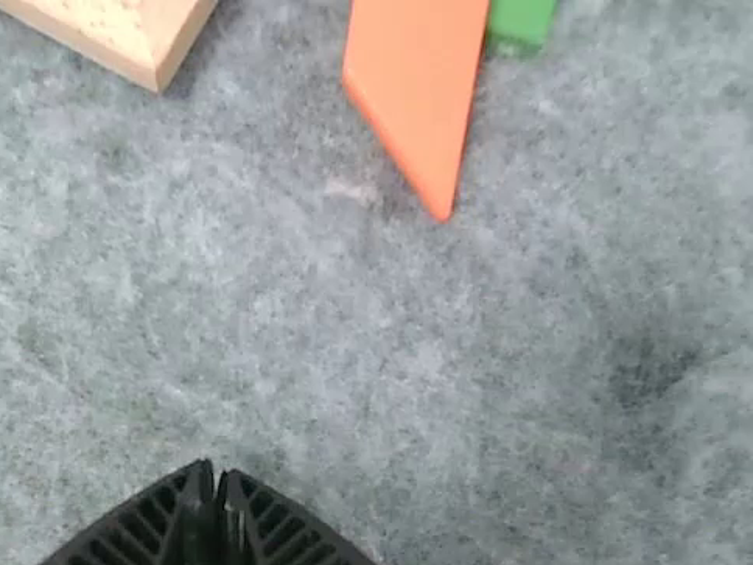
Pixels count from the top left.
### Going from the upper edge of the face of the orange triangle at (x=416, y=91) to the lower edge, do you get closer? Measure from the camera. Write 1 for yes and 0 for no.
1

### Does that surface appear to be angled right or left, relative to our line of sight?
Right.

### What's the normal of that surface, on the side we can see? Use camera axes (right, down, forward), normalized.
[0.26, -0.15, -0.96]

